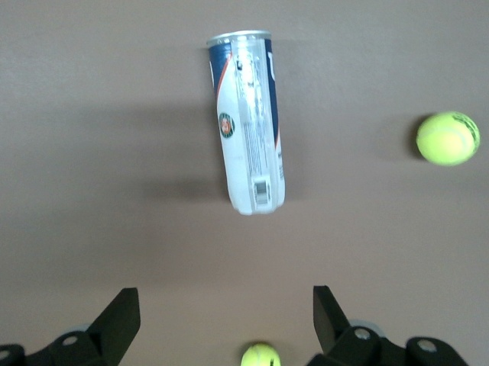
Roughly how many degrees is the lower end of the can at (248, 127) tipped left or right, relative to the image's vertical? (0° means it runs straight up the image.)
Right by 6 deg
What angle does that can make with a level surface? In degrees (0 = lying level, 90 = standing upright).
0 deg
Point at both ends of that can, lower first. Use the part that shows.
(257, 214) and (238, 31)
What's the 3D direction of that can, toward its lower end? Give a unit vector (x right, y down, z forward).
(0.11, 0.95, 0.30)
